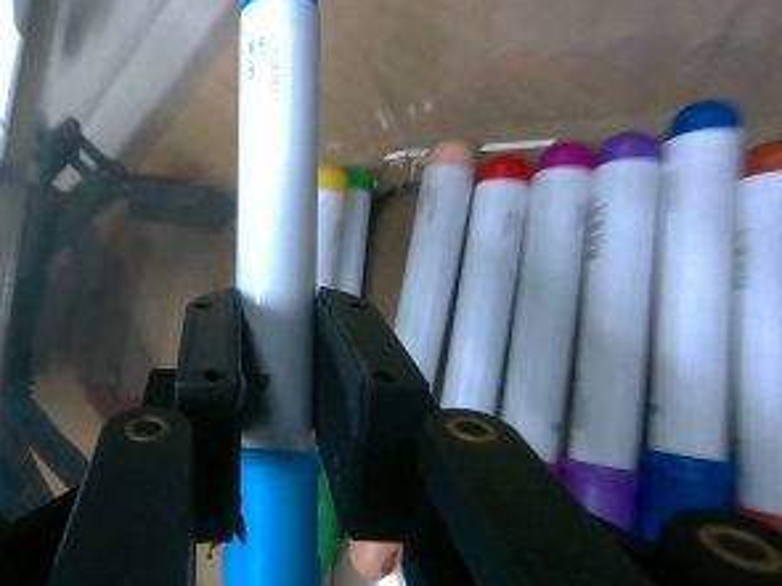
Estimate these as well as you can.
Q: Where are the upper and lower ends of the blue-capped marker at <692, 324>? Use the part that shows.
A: <701, 101> and <684, 545>
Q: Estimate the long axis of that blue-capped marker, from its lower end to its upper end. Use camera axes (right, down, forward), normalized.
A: x=0.07, y=-0.99, z=0.14
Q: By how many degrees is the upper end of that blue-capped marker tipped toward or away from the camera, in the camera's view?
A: 7° away.
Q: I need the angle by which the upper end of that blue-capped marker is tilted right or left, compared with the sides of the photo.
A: 2° right.
